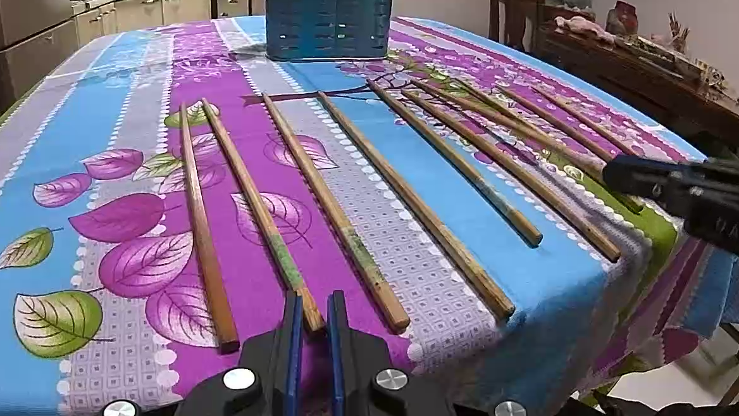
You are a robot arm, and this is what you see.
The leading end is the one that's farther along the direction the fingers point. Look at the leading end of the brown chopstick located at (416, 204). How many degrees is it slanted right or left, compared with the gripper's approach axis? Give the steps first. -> Ends: upper (317, 94); lower (508, 318)
Axis, lower to upper (right, down, forward): [-0.39, -0.56, 0.73]
Fingers: [-0.15, -0.28, 0.95]
Result: 17 degrees left.
